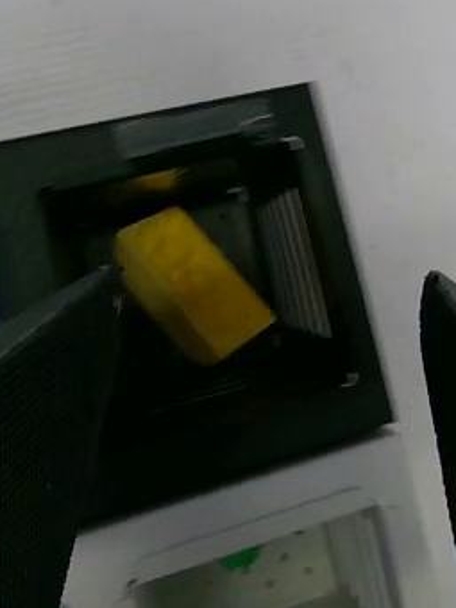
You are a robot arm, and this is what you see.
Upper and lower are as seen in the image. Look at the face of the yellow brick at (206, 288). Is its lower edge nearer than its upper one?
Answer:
Yes
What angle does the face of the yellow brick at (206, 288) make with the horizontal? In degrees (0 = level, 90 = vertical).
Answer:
46°
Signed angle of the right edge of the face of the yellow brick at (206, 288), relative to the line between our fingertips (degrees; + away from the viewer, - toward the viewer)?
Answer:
-9
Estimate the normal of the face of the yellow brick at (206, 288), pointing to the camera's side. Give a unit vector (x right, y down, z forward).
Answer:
[-0.22, -0.62, -0.76]
